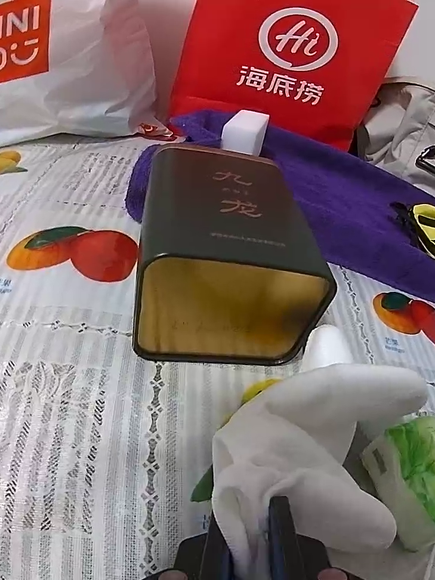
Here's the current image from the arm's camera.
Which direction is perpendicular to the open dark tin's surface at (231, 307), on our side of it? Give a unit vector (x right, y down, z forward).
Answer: (0.10, 0.68, -0.73)
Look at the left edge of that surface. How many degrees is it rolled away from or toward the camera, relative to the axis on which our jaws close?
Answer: Toward the camera by 9 deg
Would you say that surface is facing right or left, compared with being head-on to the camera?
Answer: Right
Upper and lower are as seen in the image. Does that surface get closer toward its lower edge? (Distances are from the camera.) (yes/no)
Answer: No
